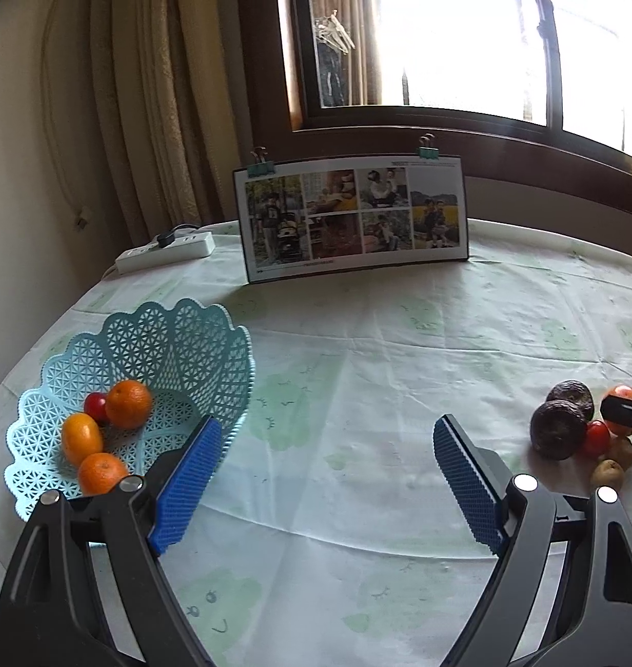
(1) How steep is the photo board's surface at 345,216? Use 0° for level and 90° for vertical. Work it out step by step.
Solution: Normal (right, down, forward): [0.05, 0.33, -0.94]
Up: [-0.10, -0.78, -0.62]
Result: 71 degrees
